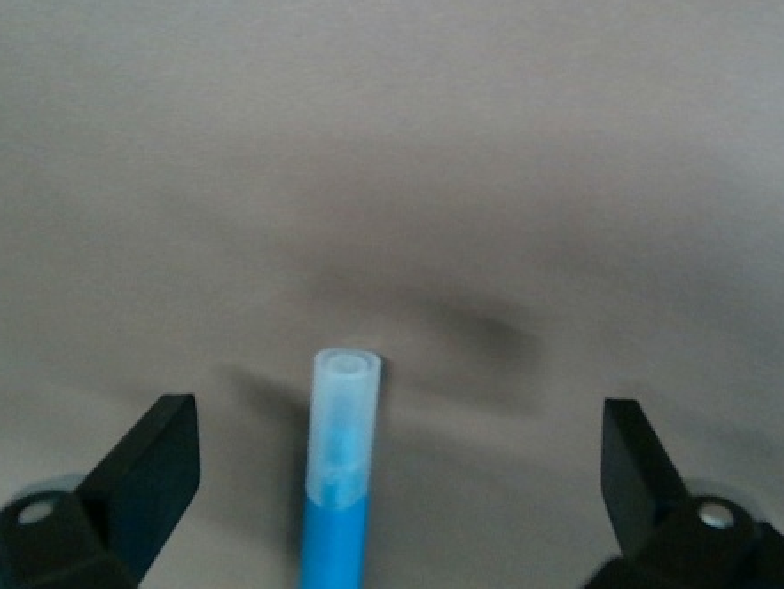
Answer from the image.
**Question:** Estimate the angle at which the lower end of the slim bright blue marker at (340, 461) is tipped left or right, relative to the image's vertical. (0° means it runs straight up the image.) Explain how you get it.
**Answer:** Ends: lower (331, 588); upper (348, 348)
Result: 4° left

